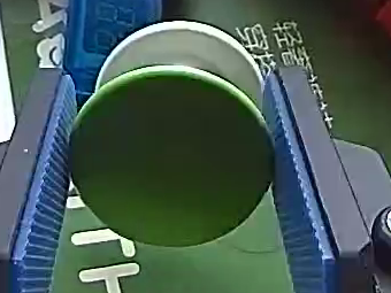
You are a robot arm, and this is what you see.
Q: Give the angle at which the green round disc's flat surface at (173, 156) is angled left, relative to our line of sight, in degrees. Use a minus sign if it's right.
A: 7
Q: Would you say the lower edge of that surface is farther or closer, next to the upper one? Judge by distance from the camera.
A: farther
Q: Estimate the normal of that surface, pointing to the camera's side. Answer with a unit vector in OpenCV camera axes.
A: x=-0.08, y=0.51, z=-0.86
